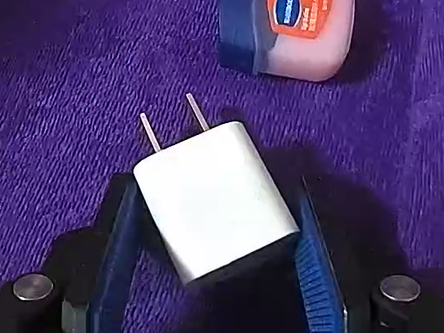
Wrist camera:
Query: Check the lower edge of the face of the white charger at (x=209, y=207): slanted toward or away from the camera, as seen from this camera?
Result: toward
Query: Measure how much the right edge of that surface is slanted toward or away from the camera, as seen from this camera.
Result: toward by 8°
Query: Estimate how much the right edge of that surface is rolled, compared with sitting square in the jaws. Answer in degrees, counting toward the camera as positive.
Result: 7
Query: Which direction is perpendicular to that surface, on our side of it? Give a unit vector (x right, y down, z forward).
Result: [-0.11, -0.26, -0.96]
